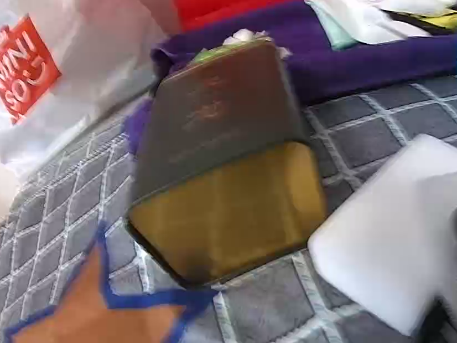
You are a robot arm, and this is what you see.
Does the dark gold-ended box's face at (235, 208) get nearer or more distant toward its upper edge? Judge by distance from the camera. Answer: Nearer.
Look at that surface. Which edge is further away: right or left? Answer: Right.
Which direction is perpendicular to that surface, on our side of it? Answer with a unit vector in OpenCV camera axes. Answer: (0.08, 0.62, -0.78)
